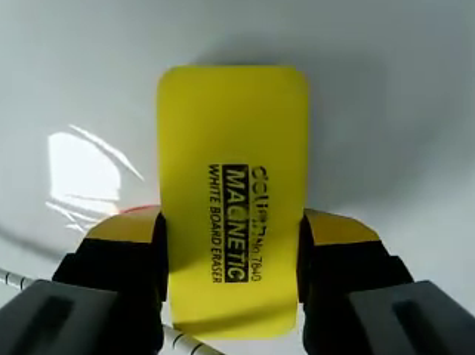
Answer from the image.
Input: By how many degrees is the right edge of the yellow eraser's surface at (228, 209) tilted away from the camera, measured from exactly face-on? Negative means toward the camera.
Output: 0
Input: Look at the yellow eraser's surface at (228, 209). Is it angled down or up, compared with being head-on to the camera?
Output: down
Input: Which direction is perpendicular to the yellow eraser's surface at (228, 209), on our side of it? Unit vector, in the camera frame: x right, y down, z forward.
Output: x=0.02, y=0.24, z=-0.97
